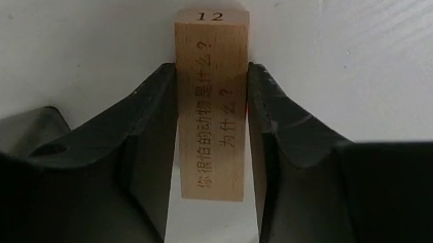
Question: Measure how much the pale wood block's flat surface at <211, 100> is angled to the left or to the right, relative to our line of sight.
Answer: to the left by 4 degrees

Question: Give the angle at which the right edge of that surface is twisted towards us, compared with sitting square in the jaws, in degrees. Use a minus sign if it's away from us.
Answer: 1

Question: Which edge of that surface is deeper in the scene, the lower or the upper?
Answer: the lower edge

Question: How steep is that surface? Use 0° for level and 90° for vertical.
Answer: 2 degrees

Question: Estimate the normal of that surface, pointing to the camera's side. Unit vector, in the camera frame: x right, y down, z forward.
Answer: [-0.04, 0.55, -0.83]

